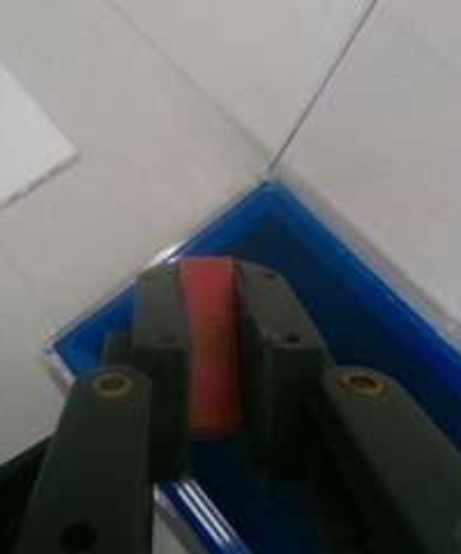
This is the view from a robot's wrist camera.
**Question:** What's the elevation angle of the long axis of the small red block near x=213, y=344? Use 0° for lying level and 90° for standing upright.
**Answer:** 8 degrees

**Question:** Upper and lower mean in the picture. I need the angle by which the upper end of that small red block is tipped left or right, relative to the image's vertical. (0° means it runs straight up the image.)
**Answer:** Left by 4 degrees

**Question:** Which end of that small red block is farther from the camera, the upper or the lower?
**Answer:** The upper end

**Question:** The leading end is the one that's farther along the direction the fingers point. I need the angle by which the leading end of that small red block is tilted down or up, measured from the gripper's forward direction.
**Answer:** Up by 43 degrees

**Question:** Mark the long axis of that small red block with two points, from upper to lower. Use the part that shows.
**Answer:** x=206, y=256 and x=221, y=437

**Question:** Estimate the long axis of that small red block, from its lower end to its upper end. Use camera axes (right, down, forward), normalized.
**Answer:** (-0.09, -0.87, 0.48)

